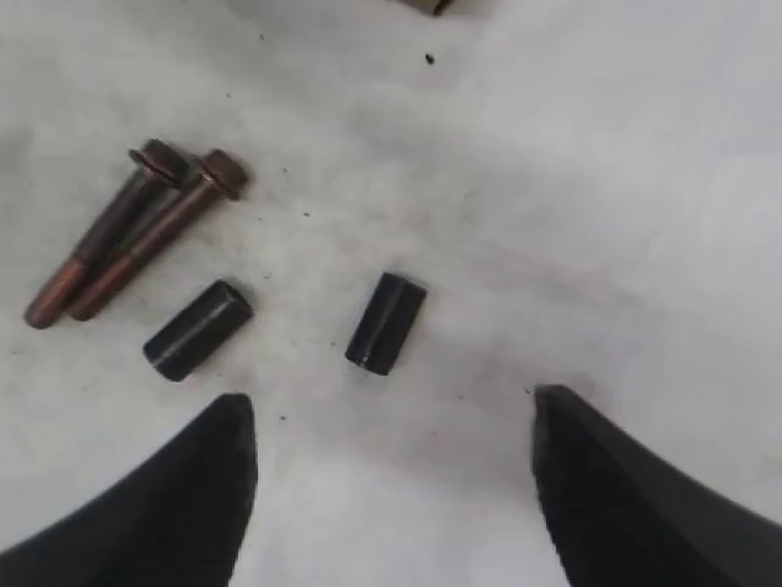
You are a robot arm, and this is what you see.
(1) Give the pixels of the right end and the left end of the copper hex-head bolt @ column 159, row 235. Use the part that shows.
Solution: column 236, row 160 and column 74, row 317
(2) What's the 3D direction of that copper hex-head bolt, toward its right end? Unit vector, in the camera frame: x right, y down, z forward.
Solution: [0.72, -0.69, -0.06]
